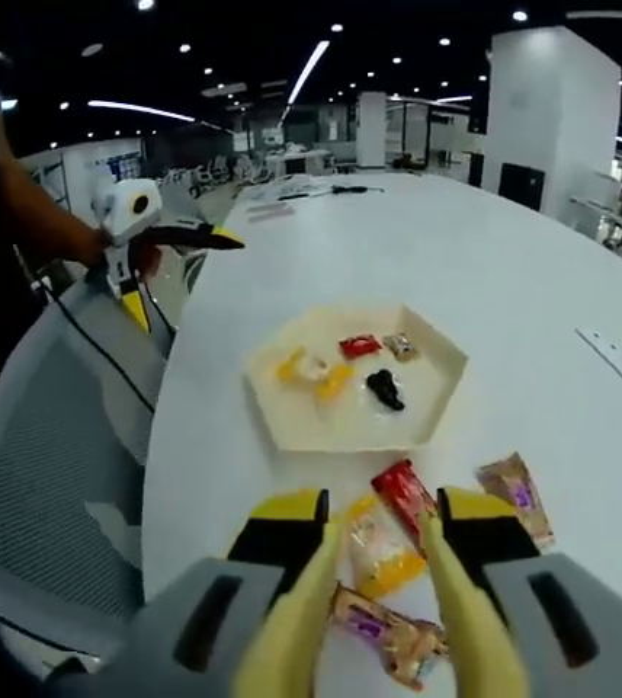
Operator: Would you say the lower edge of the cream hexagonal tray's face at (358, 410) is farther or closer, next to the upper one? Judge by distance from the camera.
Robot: Closer
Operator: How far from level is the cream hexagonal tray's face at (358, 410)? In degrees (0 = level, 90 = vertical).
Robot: 1°
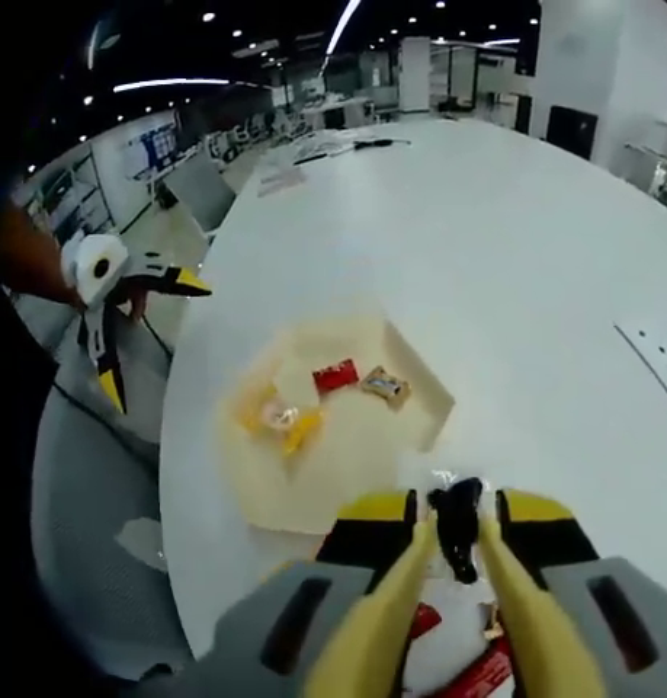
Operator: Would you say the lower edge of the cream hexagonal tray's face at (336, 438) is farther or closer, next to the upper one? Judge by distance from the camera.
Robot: Closer
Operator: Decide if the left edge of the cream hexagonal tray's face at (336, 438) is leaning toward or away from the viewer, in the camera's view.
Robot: Away
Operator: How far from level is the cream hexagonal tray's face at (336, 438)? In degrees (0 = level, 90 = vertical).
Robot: 1°
